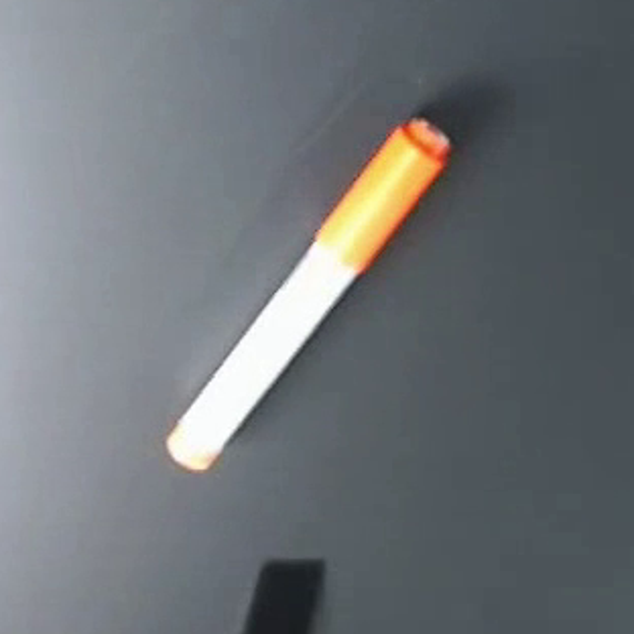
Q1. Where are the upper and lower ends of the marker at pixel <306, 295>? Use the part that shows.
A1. <437, 128> and <176, 461>

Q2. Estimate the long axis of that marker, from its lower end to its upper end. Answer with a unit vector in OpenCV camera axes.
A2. x=0.57, y=-0.72, z=-0.40

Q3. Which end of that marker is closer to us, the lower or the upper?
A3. The upper end

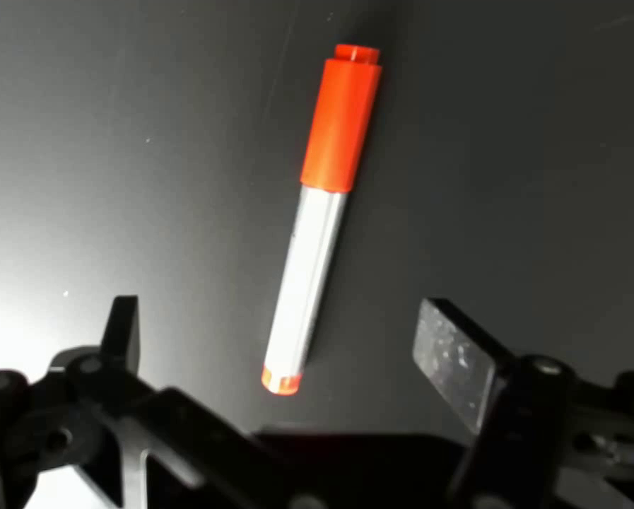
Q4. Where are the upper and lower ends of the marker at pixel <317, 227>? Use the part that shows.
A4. <359, 46> and <278, 395>

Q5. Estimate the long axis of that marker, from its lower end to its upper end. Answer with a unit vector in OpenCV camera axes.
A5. x=0.21, y=-0.90, z=-0.37

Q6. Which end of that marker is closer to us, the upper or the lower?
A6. The upper end

